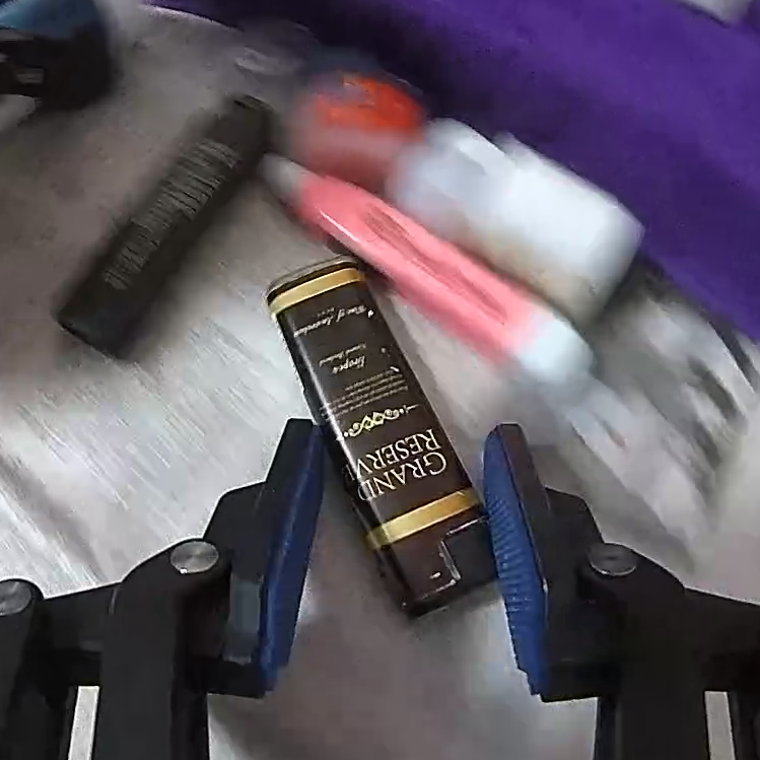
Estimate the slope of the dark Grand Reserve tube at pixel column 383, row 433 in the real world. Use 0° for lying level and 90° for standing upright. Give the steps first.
Ends: upper column 310, row 266; lower column 460, row 597
Axis, lower to upper (right, down, forward): (-0.39, -0.85, 0.36)
Up: (0.06, -0.44, -0.90)
Result: 2°.
